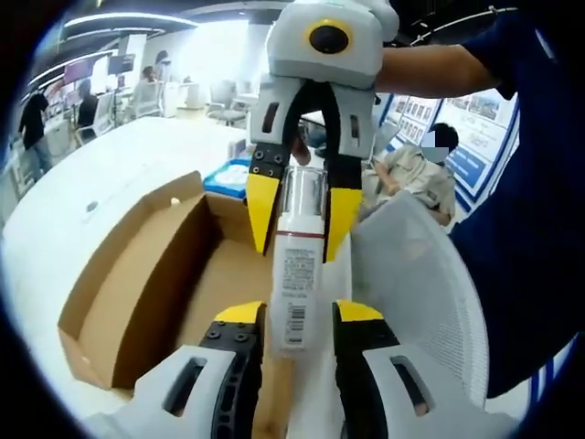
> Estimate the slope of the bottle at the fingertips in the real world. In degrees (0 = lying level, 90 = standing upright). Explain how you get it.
Ends: upper (306, 167); lower (291, 357)
Axis, lower to upper (right, down, forward): x=0.09, y=-0.98, z=0.17
Up: x=0.24, y=-0.74, z=-0.63
Result: 40 degrees
